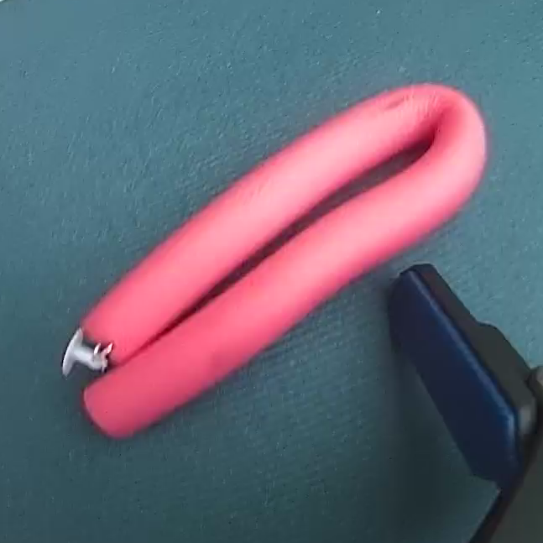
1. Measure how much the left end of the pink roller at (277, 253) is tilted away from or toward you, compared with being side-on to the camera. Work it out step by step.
Ends: left (72, 391); right (465, 94)
Axis, right to left (right, down, forward): (-0.80, 0.60, -0.08)
Result: 8 deg toward
